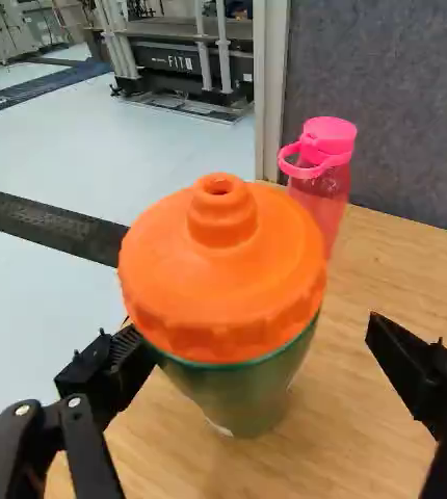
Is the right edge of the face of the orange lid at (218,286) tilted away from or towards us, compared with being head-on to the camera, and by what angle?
towards us by 11°
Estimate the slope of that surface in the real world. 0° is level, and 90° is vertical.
32°
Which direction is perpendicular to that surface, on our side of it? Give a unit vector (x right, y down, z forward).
(-0.17, -0.20, -0.96)
